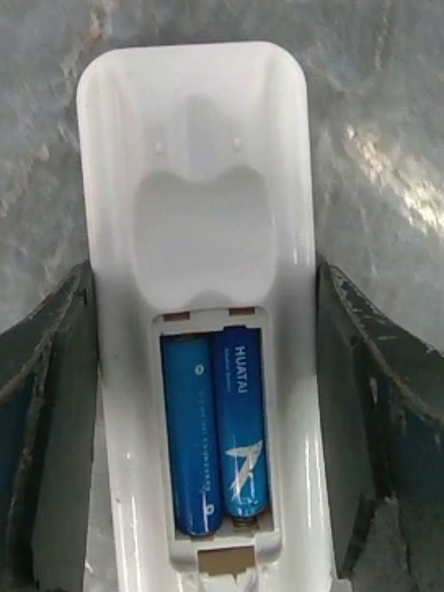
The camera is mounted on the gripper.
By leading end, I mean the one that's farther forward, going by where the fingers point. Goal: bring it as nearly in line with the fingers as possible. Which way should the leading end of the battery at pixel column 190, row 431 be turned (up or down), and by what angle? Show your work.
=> Ends: upper column 184, row 335; lower column 197, row 536
Axis, lower to upper (right, down, forward): x=-0.06, y=-0.99, z=-0.16
Fingers: x=0.00, y=-0.85, z=0.53
Result: Turn it down by 41 deg
